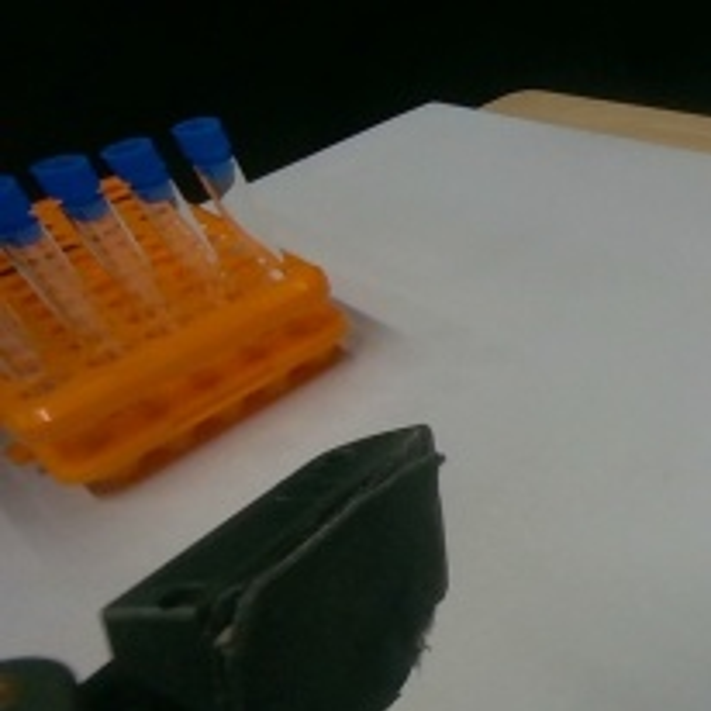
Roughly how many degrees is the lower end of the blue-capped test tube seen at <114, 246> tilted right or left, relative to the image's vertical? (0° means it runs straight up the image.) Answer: right by 35°
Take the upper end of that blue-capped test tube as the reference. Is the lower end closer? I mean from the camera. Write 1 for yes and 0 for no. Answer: 0
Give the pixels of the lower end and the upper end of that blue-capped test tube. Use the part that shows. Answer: <168, 325> and <51, 157>
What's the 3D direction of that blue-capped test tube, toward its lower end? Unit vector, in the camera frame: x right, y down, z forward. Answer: (0.30, 0.74, 0.60)
